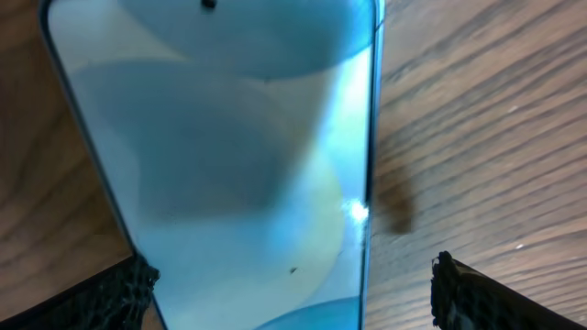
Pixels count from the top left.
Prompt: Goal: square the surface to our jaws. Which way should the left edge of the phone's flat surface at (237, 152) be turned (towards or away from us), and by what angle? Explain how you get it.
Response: Normal (right, down, forward): [0.04, 0.44, -0.90]
Line between the fingertips: [1.00, 0.01, 0.00]
Result: turn it 2 degrees away from us

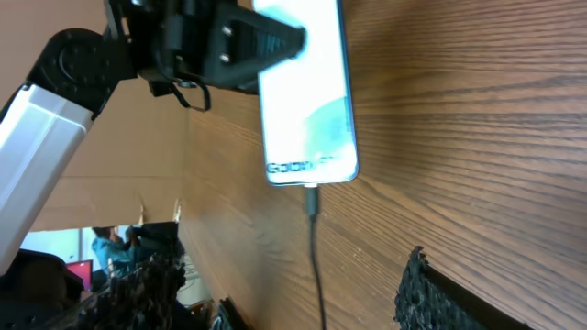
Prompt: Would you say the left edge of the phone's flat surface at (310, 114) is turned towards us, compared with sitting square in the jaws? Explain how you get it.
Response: Normal (right, down, forward): [-0.55, 0.07, -0.83]
Line between the fingertips: [1.00, 0.01, 0.00]
Result: no

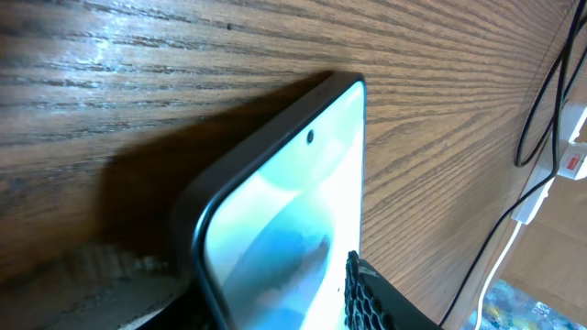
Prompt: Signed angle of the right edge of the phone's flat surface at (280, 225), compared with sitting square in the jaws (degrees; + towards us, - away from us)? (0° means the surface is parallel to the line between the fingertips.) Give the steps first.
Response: Normal (right, down, forward): [0.76, 0.24, -0.61]
Line between the fingertips: [1.00, 0.01, 0.00]
Result: -50

